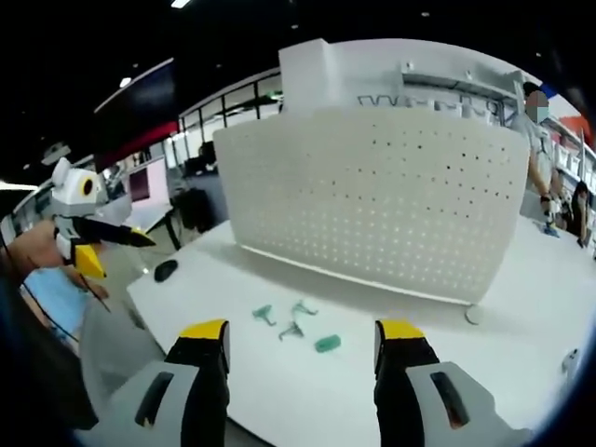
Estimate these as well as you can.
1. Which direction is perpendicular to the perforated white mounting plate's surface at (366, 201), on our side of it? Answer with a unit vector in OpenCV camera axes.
x=-0.52, y=0.42, z=-0.74
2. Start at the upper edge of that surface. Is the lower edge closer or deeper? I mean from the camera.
deeper
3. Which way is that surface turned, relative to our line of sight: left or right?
left
